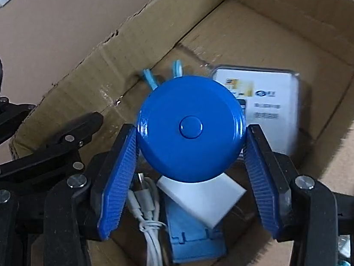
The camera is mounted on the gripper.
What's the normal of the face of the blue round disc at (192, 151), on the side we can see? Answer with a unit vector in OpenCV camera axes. x=-0.12, y=0.01, z=-0.99
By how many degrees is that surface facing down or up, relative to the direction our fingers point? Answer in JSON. {"direction": "up", "degrees": 30}
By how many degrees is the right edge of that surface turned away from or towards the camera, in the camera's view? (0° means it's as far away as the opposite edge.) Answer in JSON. {"direction": "towards", "degrees": 4}
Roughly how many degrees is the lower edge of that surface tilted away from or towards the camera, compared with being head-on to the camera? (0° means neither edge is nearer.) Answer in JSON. {"direction": "away", "degrees": 4}
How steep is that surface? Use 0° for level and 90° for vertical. 19 deg.
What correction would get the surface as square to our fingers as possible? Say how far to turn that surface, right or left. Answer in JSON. {"turn": "right", "degrees": 5}
